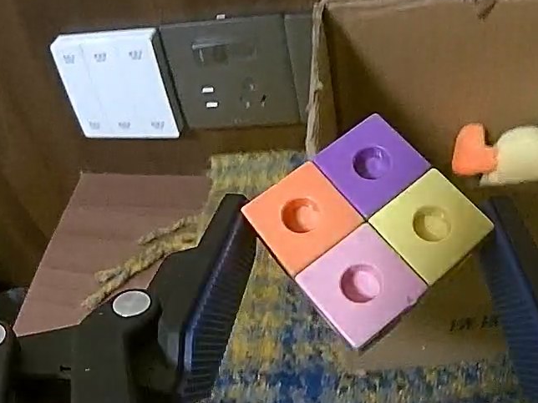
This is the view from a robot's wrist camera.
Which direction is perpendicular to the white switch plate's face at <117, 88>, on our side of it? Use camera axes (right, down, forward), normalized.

(-0.14, 0.74, -0.66)

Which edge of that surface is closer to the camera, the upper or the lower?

Upper.

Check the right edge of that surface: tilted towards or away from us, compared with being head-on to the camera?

Towards.

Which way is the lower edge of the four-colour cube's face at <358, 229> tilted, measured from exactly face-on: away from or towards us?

Towards.

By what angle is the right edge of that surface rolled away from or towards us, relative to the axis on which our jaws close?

Towards by 2 deg.

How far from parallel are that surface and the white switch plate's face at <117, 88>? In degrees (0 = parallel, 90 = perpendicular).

70 deg.

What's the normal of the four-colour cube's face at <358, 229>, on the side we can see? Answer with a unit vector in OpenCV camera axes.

(-0.18, -0.38, -0.91)

